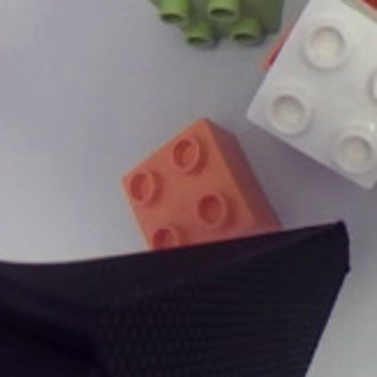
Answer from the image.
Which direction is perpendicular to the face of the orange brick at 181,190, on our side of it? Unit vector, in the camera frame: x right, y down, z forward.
(-0.50, -0.15, -0.85)
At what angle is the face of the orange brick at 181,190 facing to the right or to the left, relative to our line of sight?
left by 31°
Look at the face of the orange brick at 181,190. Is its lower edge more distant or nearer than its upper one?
nearer
